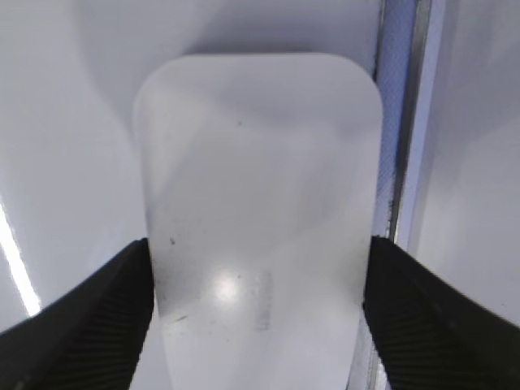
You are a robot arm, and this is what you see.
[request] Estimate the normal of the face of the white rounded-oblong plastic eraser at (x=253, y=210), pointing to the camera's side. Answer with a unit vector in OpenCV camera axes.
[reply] [0.04, 0.36, -0.93]
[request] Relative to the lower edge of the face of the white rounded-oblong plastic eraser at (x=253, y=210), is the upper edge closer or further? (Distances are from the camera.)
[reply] Closer
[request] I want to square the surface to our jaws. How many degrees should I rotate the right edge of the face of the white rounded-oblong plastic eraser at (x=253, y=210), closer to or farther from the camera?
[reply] Turn it 1° closer to the camera
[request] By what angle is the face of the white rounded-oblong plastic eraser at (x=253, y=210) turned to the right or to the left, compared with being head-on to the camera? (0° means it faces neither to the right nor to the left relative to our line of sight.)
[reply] 1° right
